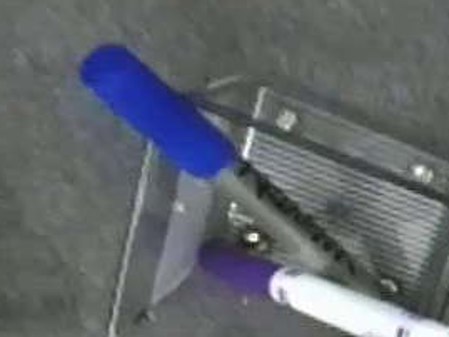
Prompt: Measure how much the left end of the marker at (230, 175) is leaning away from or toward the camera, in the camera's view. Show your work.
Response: Ends: left (91, 52); right (353, 283)
Axis, right to left (right, down, forward): [-0.55, -0.54, -0.64]
Result: Toward by 40 deg.

